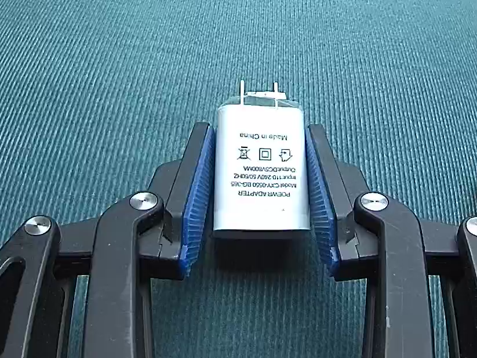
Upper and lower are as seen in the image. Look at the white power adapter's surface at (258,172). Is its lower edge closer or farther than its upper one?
closer
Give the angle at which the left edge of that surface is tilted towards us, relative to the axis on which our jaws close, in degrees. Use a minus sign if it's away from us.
6
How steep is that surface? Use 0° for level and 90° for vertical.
4°
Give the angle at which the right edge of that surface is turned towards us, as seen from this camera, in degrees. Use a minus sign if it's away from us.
-8
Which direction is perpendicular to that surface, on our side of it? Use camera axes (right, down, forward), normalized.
[0.08, -0.26, -0.96]
